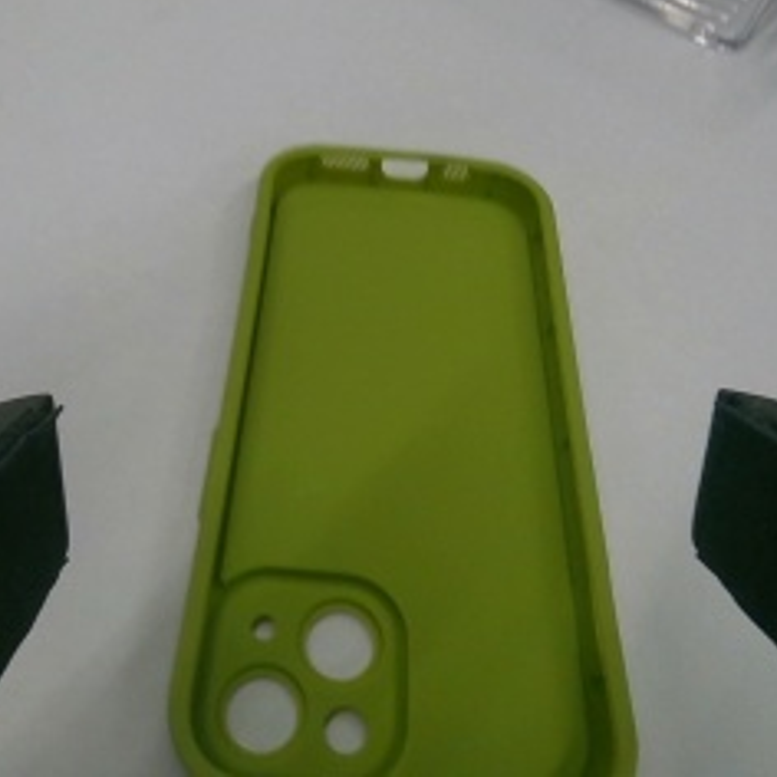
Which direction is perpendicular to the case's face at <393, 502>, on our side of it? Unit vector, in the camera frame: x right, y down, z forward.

(0.16, -0.54, -0.83)

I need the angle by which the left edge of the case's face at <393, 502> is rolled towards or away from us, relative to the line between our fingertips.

Towards by 3°

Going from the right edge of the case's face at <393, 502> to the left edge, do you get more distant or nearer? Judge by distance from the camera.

Nearer

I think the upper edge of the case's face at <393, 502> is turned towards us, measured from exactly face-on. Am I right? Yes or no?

No

